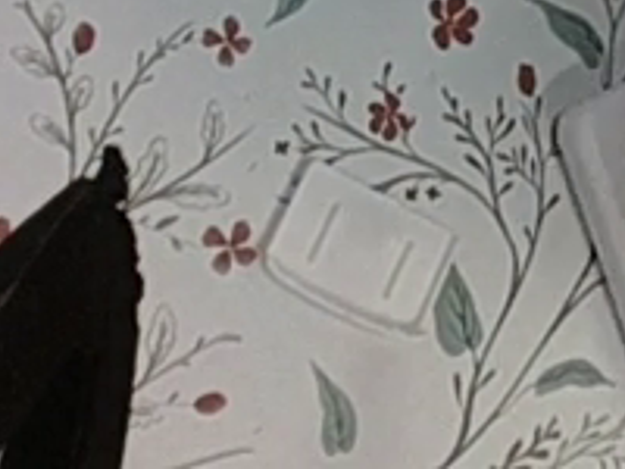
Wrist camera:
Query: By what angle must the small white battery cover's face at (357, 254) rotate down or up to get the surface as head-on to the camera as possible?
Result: Turn it up by 3 degrees
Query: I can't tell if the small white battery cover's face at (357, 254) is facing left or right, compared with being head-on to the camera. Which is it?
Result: Right
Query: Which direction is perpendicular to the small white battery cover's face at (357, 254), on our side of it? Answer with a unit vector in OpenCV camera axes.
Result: (0.34, 0.03, -0.94)
